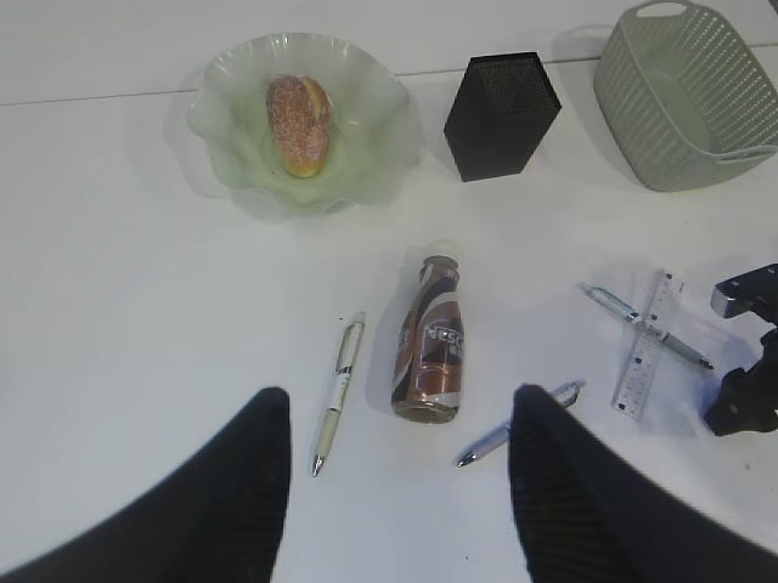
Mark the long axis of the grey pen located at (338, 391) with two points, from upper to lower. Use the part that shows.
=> (359, 311) and (316, 477)
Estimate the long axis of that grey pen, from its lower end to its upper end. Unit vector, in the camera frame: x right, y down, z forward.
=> (0.21, -0.88, 0.43)
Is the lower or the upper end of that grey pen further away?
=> upper
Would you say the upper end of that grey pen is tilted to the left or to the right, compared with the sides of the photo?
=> right
